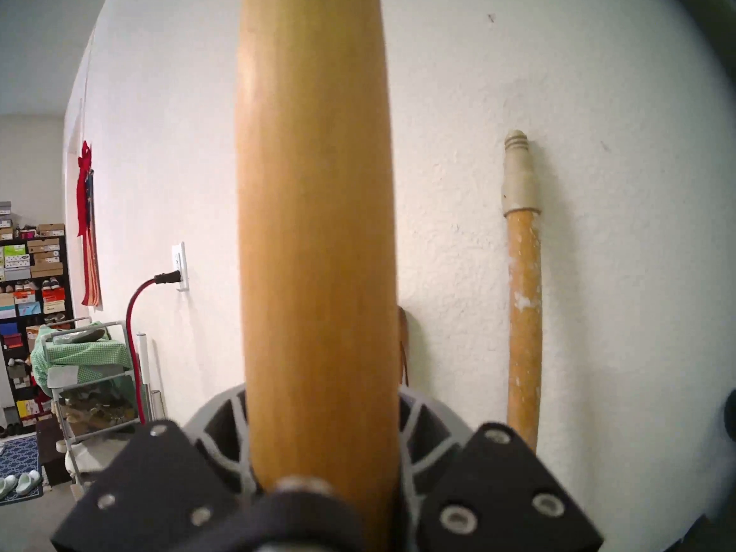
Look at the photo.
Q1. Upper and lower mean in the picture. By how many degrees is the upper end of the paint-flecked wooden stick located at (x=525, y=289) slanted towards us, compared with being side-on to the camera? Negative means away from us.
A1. -7

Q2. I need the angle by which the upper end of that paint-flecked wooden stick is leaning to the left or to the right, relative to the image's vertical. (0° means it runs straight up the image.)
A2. 2 degrees to the left

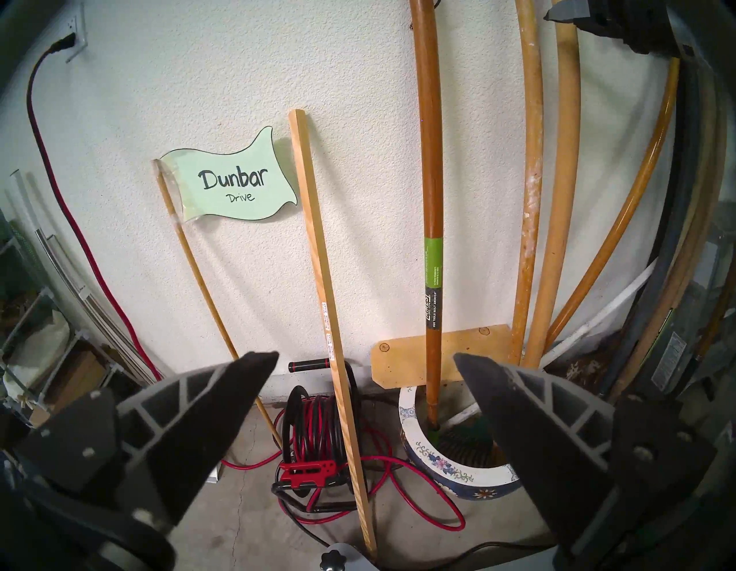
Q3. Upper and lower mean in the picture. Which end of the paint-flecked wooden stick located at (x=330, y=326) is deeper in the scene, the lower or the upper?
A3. the lower end

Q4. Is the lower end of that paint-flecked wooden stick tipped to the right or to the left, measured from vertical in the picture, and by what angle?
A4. 10 degrees to the right

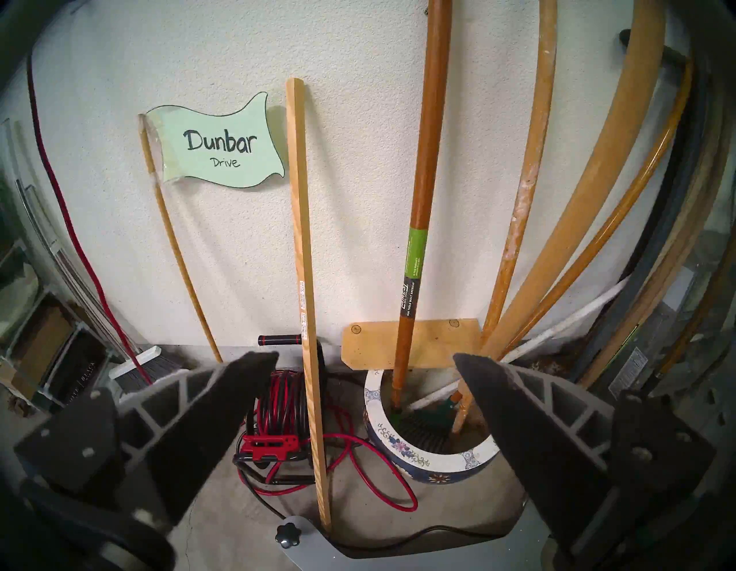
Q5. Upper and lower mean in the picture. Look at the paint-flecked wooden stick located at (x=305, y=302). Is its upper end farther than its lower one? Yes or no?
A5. no

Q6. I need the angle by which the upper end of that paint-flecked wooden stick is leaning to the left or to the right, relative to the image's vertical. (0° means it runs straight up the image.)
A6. 4 degrees to the left

